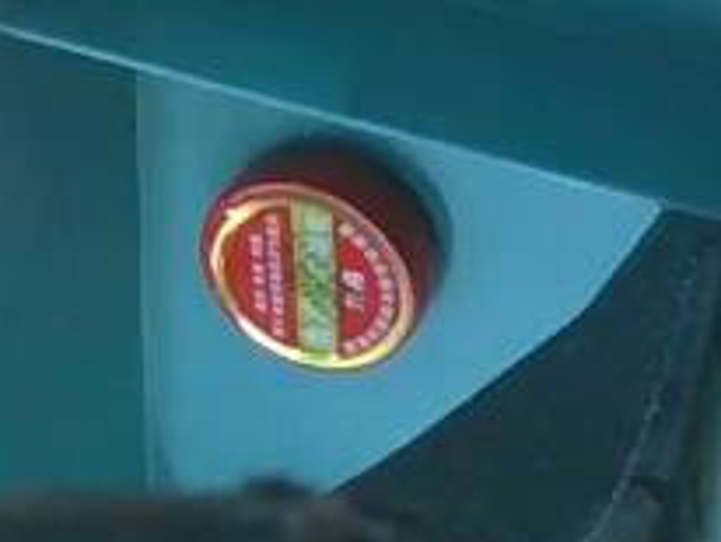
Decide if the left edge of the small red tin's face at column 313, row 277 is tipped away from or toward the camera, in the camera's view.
Away from the camera

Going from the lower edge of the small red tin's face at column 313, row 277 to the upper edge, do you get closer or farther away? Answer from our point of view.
Closer

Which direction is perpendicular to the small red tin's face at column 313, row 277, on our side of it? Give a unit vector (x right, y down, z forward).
[-0.35, 0.52, -0.78]

